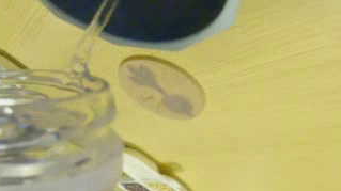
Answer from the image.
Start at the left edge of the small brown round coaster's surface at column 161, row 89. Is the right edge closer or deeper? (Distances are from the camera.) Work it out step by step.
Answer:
Normal (right, down, forward): x=-0.47, y=0.70, z=-0.53
Result: Closer
